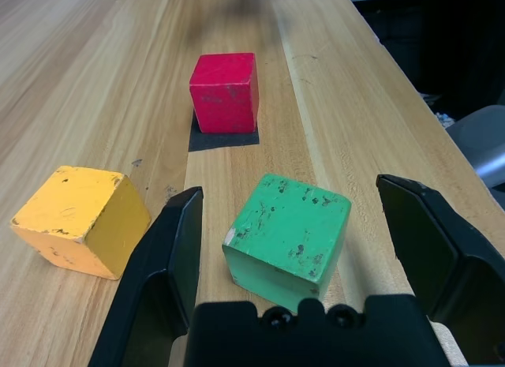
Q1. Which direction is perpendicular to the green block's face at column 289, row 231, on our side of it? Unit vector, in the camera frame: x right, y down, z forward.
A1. x=-0.10, y=-0.66, z=-0.75

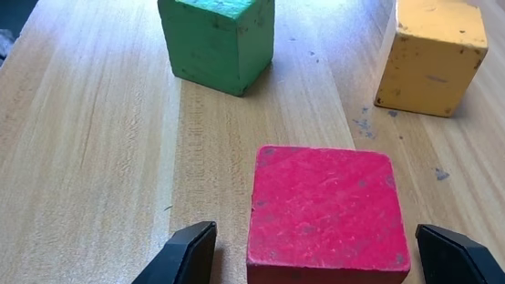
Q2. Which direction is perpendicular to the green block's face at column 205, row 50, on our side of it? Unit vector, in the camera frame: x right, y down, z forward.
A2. x=-0.43, y=0.61, z=-0.66

